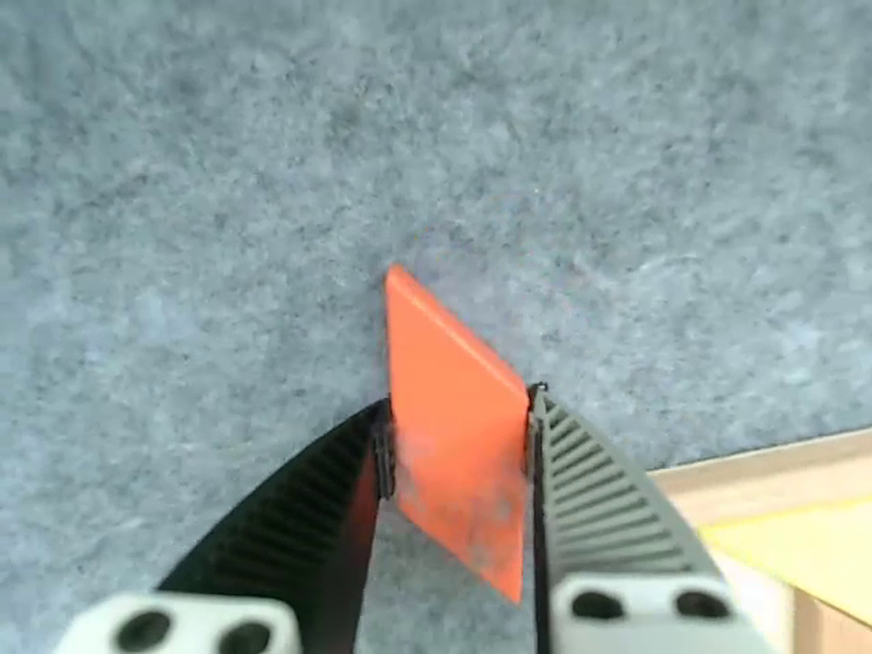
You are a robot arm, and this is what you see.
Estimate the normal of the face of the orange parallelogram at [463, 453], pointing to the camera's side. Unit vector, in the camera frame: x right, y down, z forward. x=-0.15, y=0.44, z=-0.88
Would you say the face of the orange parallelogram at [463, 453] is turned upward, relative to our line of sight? Nope.
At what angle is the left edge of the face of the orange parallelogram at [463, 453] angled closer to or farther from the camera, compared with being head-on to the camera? 8 degrees farther.
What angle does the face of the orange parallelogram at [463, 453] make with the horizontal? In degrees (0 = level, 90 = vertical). 8 degrees.
